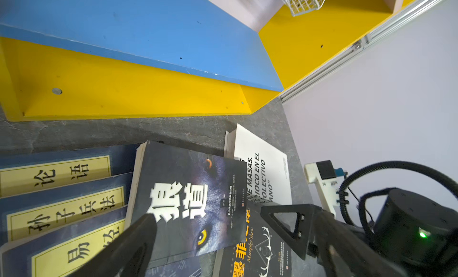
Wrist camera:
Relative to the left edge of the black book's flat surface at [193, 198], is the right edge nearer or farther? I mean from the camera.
Farther.
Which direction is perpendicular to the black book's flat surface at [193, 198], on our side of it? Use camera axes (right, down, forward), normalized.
x=0.69, y=-0.16, z=-0.70
